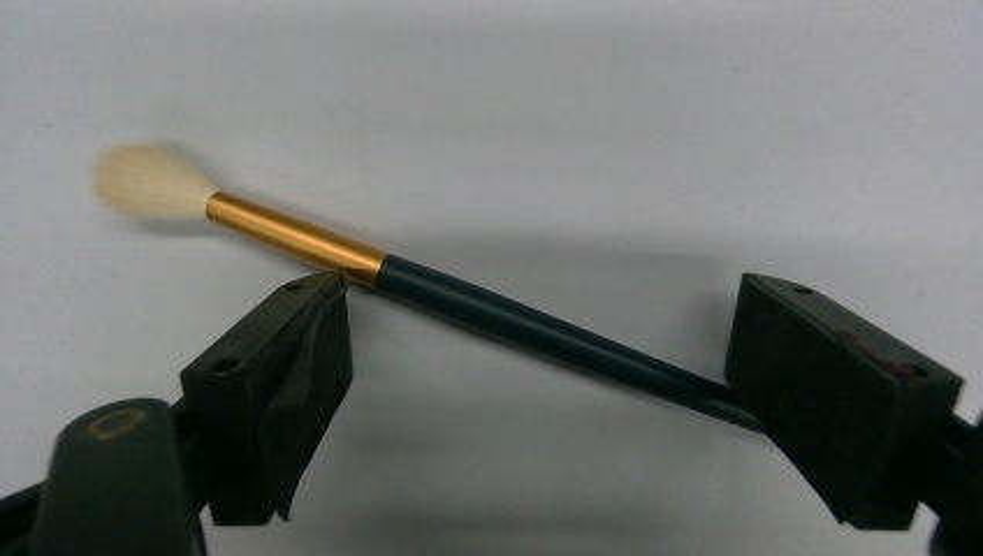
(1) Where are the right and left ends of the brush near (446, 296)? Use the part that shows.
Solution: (762, 420) and (99, 159)
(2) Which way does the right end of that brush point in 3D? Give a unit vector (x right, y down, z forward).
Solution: x=0.93, y=0.36, z=-0.03
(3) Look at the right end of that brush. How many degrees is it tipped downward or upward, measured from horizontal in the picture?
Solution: 21 degrees downward
